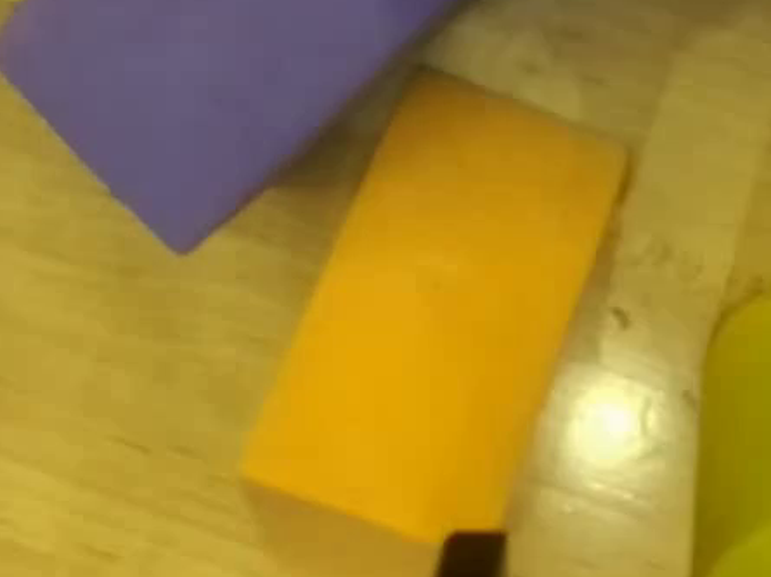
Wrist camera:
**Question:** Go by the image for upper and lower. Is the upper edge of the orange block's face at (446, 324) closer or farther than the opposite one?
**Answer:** Farther.

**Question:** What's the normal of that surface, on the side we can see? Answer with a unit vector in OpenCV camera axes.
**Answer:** x=-0.04, y=-0.56, z=-0.83

